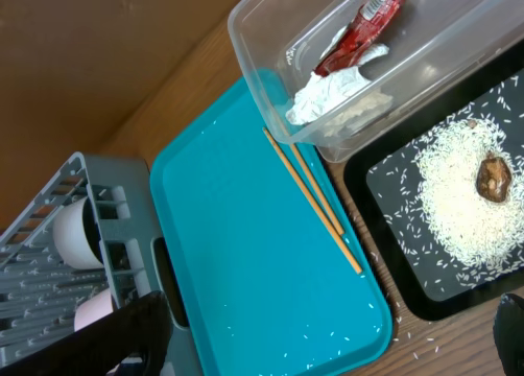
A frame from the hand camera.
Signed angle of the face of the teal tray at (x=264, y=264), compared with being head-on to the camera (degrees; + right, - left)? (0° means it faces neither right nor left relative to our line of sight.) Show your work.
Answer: Normal (right, down, forward): x=-0.64, y=-0.09, z=-0.77
Result: -39
